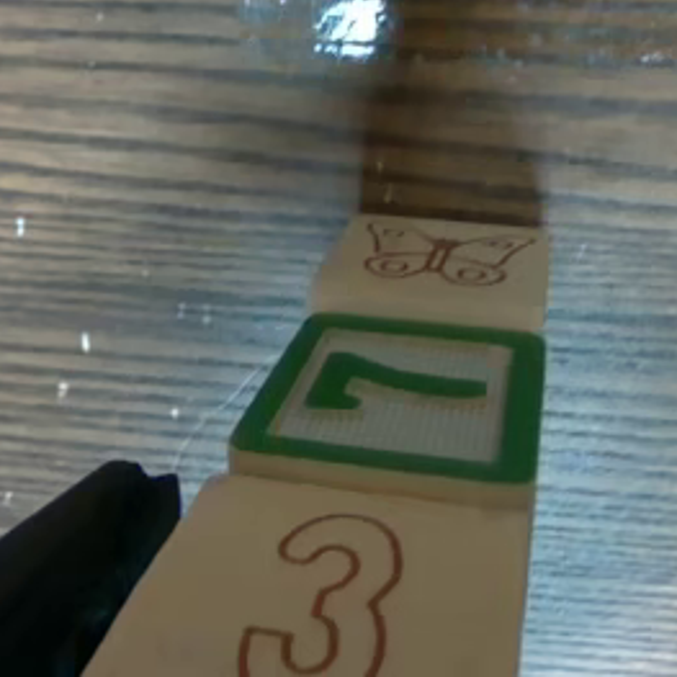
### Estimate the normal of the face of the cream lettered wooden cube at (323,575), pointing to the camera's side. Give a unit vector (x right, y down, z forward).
[-0.01, -0.82, -0.58]

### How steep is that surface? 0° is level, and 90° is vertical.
83 deg

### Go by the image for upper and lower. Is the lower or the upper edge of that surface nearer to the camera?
lower

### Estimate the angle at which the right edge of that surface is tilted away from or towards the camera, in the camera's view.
2 deg towards

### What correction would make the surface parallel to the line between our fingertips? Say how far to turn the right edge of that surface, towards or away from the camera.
turn it 1 deg towards the camera

